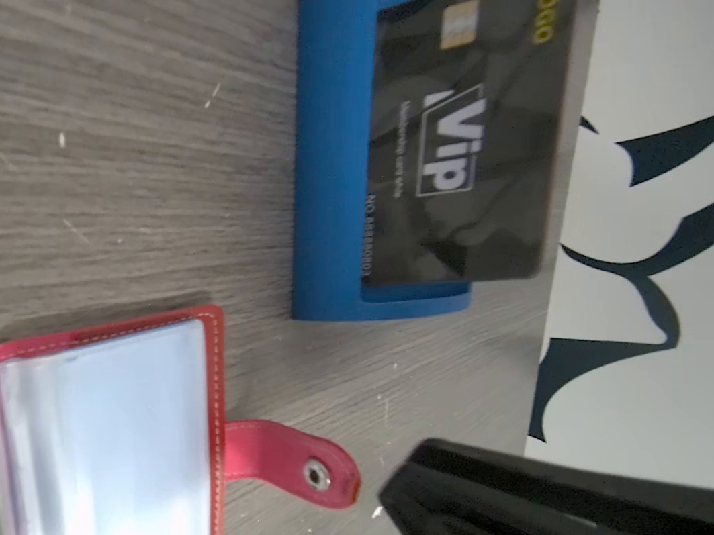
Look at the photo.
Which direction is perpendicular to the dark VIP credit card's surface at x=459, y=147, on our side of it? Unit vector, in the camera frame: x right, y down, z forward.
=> x=0.04, y=0.08, z=-1.00
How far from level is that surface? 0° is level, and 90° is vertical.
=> 64 degrees.
